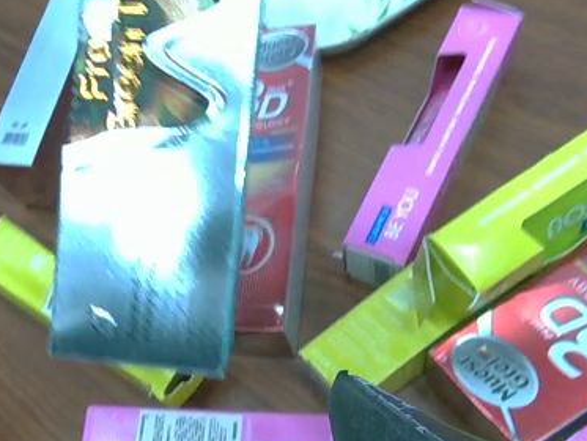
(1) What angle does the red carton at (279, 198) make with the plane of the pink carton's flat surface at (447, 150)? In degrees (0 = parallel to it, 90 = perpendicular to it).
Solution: 1 degree
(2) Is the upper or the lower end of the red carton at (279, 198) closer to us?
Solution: the lower end
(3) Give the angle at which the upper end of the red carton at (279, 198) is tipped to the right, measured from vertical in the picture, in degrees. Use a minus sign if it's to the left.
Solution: 5
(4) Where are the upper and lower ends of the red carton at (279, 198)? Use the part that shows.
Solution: (293, 27) and (266, 354)
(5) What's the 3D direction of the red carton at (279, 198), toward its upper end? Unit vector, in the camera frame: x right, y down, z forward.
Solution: (0.05, -0.88, 0.48)
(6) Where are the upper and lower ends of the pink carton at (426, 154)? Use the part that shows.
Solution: (502, 4) and (362, 281)
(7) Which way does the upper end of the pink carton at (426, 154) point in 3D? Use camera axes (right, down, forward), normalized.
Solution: (0.43, -0.80, 0.41)
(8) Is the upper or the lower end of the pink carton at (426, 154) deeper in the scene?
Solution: the upper end
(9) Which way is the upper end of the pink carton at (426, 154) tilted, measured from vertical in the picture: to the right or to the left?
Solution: to the right
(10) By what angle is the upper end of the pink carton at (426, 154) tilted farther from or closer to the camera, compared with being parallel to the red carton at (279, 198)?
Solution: 0 degrees
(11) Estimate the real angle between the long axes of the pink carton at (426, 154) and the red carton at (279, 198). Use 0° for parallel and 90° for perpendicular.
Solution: 22 degrees
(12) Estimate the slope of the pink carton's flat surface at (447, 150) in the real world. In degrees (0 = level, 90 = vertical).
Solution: 1 degree
